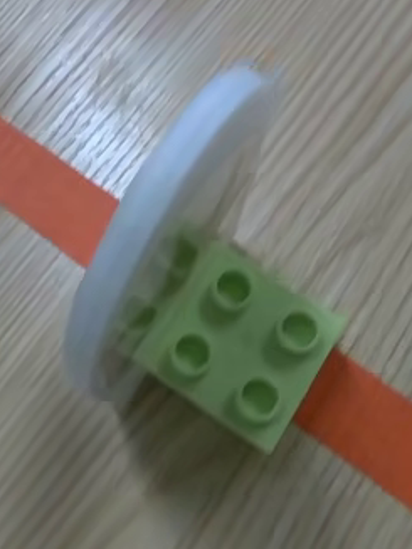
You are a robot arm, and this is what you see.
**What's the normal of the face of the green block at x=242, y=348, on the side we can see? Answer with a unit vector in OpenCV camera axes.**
[-0.04, -0.12, -0.99]

